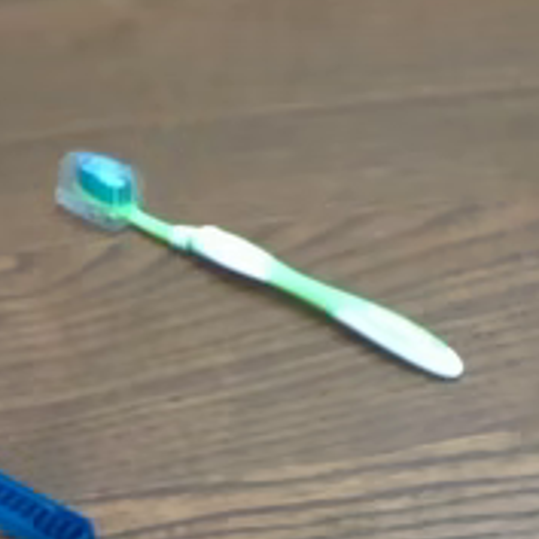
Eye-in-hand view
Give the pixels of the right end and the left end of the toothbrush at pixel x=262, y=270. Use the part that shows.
x=466, y=362 and x=54, y=176
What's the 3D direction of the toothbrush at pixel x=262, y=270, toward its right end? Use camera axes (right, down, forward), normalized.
x=0.77, y=0.35, z=-0.53
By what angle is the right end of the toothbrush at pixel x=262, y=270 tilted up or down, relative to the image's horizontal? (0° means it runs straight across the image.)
24° down
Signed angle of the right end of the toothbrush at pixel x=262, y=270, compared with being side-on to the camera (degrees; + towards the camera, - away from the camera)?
34
